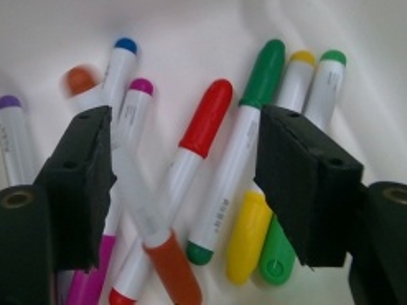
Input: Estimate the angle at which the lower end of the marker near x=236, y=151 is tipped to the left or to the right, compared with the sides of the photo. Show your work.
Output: Ends: lower x=194, y=263; upper x=278, y=40
Result: 21° left
